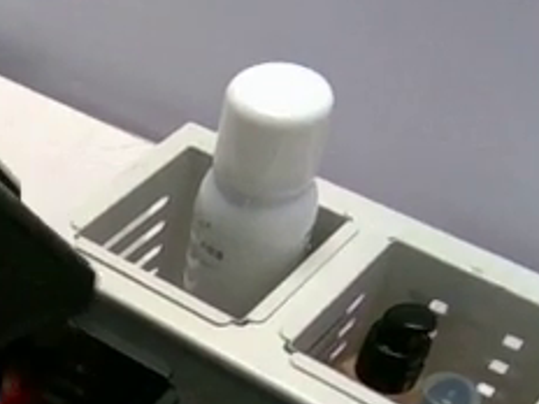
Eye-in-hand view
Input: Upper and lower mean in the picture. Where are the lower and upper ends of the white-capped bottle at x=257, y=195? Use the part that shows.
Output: x=228, y=314 and x=290, y=63
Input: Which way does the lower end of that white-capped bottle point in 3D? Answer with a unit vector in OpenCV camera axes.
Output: (-0.19, 0.88, 0.44)
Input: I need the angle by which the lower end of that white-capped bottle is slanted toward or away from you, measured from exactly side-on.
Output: 26 degrees away
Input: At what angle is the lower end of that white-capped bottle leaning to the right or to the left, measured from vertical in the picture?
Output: 14 degrees left
